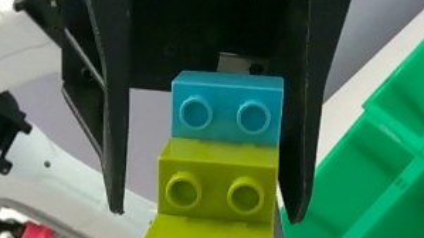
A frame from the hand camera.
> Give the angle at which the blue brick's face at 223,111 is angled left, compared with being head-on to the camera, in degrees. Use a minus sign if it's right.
3
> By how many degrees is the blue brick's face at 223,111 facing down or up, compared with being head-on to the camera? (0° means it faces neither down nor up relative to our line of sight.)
6 degrees down
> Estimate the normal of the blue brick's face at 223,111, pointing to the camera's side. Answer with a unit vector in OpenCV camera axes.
x=-0.07, y=0.13, z=-0.99
